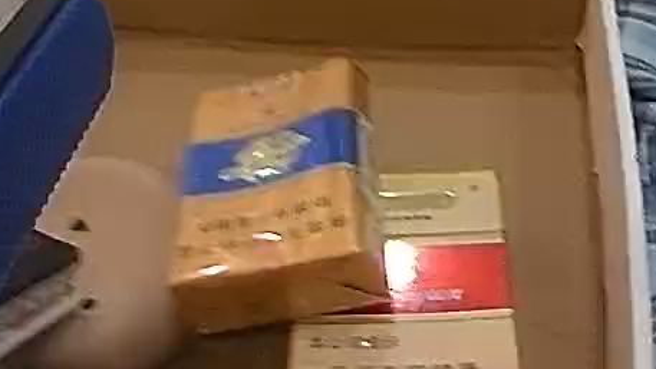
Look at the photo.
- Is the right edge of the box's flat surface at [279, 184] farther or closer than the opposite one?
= closer
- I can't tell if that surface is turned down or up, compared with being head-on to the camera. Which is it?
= up
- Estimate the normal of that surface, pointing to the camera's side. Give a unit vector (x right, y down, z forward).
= [-0.37, -0.70, -0.61]
